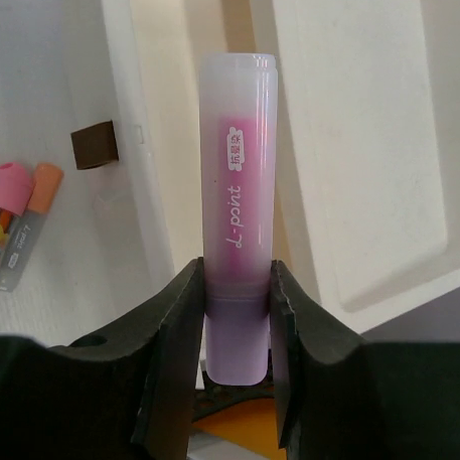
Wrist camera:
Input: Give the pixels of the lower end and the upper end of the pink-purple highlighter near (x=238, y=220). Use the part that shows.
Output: (x=242, y=385) and (x=234, y=54)
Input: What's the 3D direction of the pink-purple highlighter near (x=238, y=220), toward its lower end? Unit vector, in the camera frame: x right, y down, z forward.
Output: (0.03, 0.96, 0.28)
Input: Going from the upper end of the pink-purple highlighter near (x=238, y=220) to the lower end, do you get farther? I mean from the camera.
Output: yes
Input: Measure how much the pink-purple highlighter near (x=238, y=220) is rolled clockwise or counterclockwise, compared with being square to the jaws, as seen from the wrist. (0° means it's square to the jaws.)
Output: CCW by 1°
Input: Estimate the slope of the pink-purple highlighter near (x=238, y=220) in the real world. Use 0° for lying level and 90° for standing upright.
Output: 13°
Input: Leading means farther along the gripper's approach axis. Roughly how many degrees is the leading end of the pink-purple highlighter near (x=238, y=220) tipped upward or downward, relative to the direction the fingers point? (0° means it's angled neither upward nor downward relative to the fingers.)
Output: up by 55°
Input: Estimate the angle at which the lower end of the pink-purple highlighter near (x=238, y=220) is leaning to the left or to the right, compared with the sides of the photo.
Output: right by 1°
